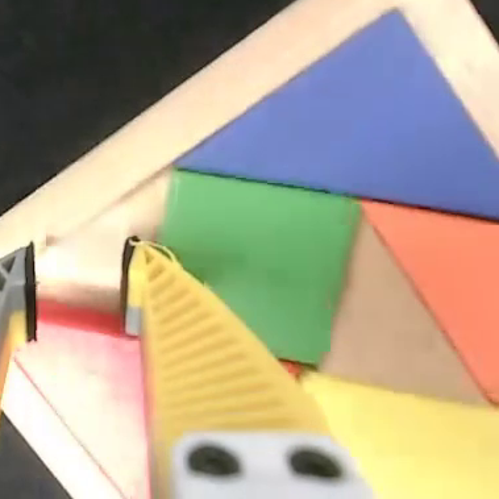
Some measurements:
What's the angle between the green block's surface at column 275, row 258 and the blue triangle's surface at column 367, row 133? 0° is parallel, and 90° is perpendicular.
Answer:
2°
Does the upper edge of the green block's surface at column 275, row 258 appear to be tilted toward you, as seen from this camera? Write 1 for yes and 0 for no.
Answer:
1
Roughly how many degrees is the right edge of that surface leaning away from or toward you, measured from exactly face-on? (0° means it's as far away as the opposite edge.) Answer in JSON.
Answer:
{"direction": "away", "degrees": 14}
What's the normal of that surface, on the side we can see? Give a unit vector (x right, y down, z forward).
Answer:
[0.19, 0.31, -0.93]
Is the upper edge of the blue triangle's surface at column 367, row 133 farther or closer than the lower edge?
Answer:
closer
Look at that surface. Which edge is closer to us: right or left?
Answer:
the left edge
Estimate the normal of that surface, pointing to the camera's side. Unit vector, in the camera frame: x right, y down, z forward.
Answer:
[0.18, 0.33, -0.93]
